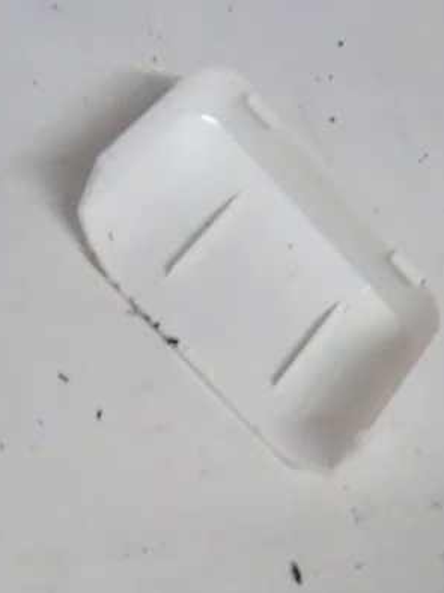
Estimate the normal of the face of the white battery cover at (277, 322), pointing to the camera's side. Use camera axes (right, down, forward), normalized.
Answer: [0.44, -0.52, -0.73]
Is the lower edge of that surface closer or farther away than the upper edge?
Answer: closer
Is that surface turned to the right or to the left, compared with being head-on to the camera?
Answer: right
